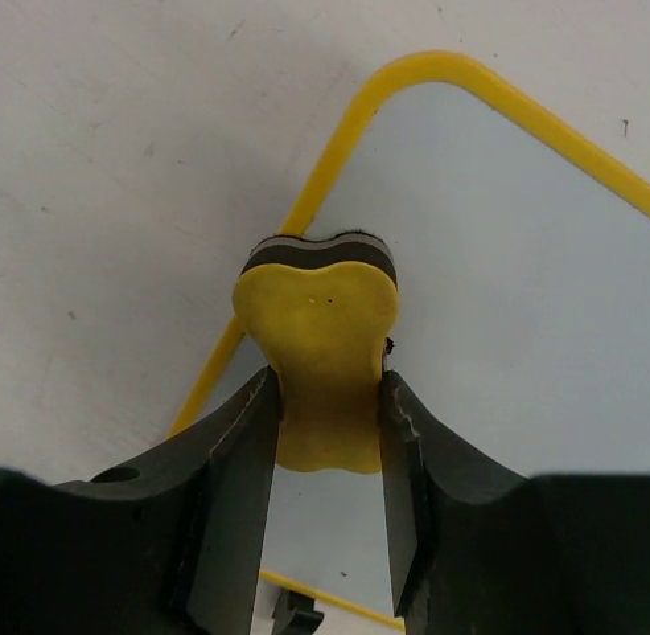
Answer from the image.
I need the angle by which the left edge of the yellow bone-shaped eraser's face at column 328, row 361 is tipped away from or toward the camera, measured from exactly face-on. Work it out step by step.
Normal (right, down, forward): (-0.07, 0.51, -0.86)
Result: Away by 4 degrees.
